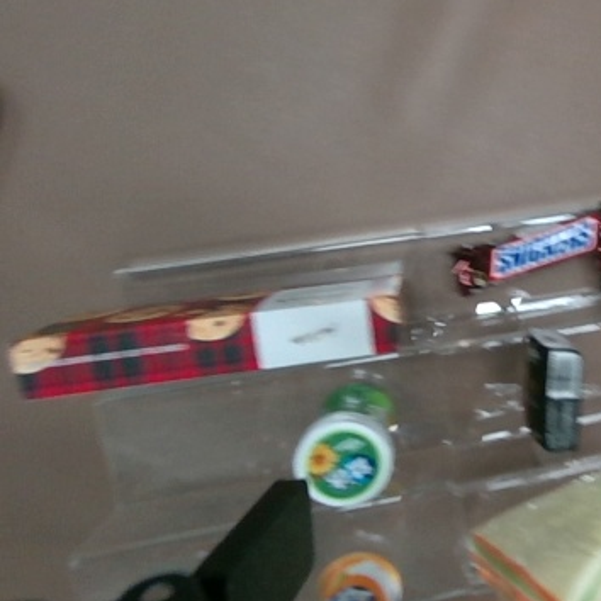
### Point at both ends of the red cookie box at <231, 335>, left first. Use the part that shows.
<9, 366> and <405, 309>

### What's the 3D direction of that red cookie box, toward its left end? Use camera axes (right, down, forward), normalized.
[-0.97, 0.13, 0.19]

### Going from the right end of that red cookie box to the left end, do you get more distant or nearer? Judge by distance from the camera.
More distant

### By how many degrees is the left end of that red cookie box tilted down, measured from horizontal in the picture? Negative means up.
8

